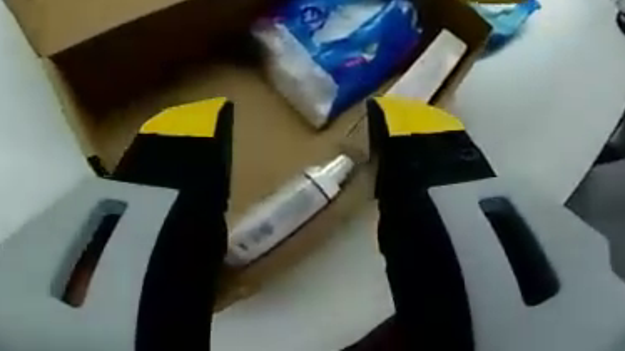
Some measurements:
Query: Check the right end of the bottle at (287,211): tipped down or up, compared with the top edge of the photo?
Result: Up.
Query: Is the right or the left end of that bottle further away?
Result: The right end.
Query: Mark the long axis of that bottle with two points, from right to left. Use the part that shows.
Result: (349,159) and (220,257)
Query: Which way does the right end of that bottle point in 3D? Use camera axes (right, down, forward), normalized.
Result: (0.69, -0.61, 0.38)
